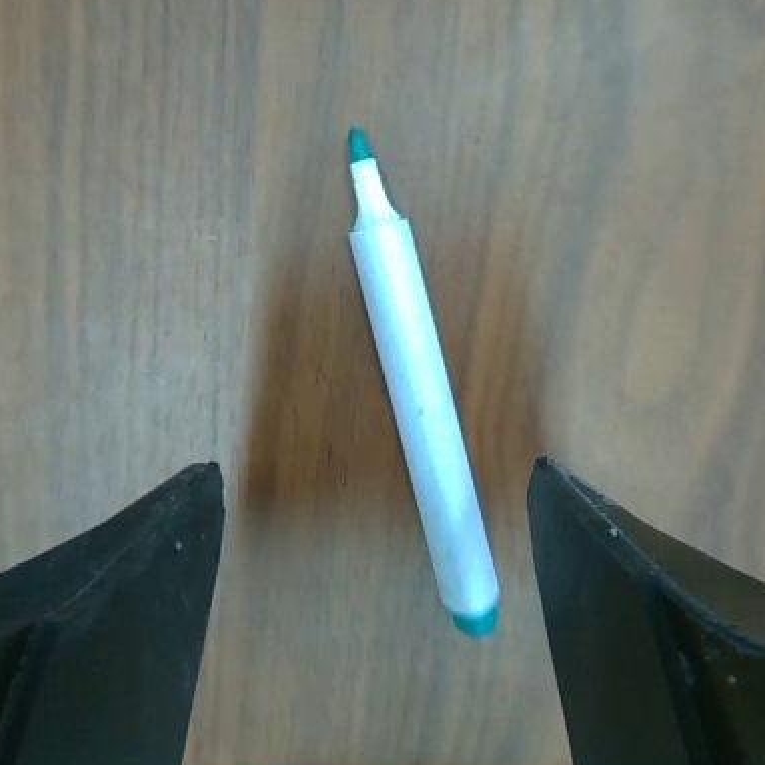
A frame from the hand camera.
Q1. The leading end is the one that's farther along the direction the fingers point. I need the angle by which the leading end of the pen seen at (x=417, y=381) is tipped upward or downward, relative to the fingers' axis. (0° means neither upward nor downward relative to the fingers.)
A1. 49 degrees up

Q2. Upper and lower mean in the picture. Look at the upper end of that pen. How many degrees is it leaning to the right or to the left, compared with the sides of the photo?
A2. 14 degrees left

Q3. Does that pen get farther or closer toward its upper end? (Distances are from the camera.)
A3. closer

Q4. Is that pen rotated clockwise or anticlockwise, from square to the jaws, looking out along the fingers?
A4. anticlockwise

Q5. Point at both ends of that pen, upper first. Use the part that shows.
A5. (x=355, y=128) and (x=479, y=636)

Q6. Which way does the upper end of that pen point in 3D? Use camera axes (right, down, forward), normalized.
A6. [-0.24, -0.96, -0.16]

